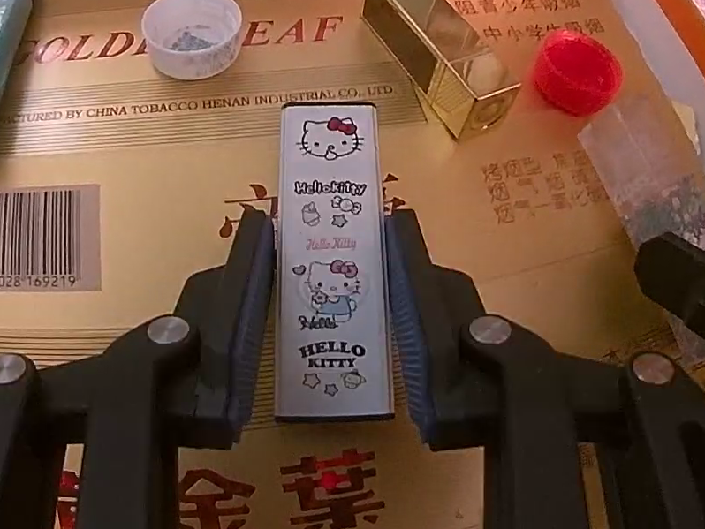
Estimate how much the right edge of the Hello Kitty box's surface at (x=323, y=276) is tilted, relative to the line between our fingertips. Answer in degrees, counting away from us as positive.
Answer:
4
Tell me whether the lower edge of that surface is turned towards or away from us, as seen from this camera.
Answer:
Towards
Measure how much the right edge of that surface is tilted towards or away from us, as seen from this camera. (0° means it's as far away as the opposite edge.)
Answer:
4 degrees away
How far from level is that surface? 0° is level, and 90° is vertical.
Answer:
5 degrees
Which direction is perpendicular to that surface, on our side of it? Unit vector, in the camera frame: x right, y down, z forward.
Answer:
(0.12, -0.28, -0.95)
